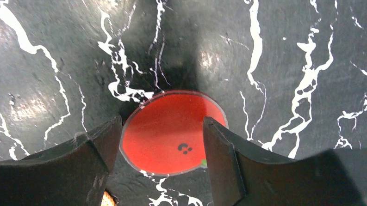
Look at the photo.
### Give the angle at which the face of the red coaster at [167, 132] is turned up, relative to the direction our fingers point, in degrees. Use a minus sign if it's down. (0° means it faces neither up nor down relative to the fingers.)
24

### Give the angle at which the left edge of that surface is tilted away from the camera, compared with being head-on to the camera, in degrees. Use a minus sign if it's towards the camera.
-4

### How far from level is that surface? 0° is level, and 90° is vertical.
1°

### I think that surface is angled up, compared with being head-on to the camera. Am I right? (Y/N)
N

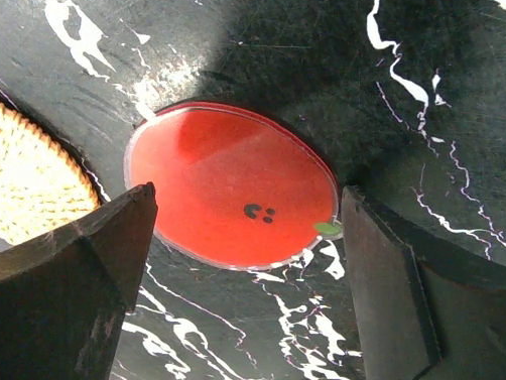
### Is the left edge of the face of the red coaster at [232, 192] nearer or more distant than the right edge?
More distant

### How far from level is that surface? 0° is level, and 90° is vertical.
1°

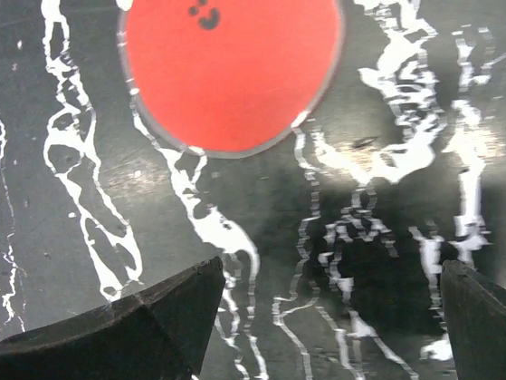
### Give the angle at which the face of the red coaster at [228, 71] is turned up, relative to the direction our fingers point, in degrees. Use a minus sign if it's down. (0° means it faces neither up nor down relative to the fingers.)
38

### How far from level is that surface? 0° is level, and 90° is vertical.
0°

